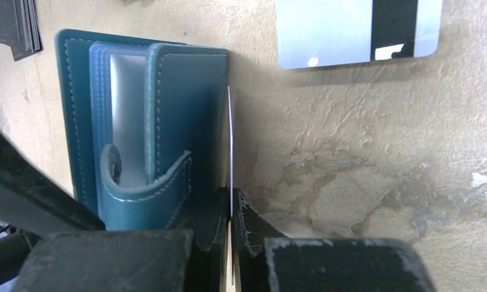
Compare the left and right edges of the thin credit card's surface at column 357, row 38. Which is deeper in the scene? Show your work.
Normal (right, down, forward): (-0.53, 0.21, -0.82)
Result: Left.
